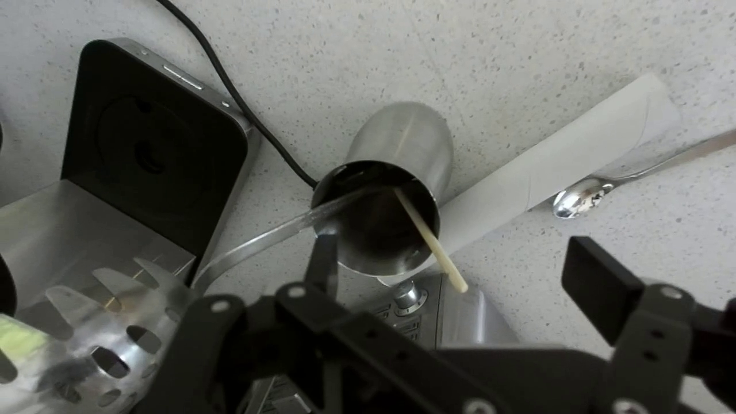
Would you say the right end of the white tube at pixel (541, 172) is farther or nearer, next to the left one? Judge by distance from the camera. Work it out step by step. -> Ends: right (670, 93); left (436, 236)
Axis, left to right (right, down, forward): x=0.71, y=-0.52, z=-0.49
Result: nearer
